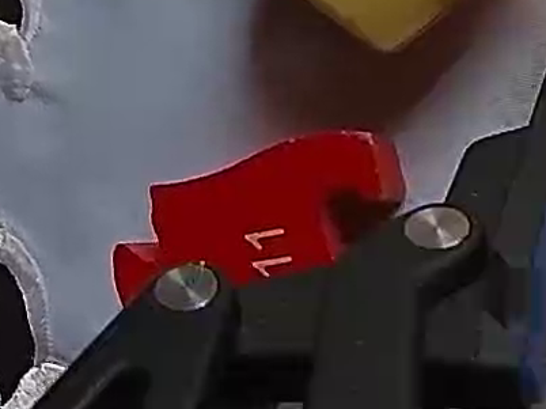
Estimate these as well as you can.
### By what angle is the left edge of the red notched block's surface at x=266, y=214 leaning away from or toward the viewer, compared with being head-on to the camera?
away from the viewer by 21°

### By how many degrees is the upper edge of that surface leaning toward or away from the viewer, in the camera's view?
toward the viewer by 1°

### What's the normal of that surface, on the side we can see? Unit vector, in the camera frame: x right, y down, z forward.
(-0.36, 0.00, -0.93)

